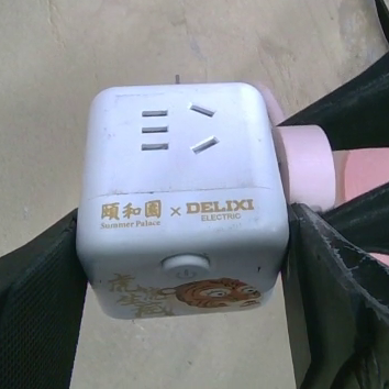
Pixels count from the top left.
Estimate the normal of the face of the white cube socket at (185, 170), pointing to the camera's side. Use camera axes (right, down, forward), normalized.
x=0.00, y=-0.48, z=-0.88

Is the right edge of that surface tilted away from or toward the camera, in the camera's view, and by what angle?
toward the camera by 1°

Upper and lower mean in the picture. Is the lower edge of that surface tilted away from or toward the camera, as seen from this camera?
toward the camera

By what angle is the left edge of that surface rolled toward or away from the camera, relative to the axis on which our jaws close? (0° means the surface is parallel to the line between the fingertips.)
toward the camera by 2°

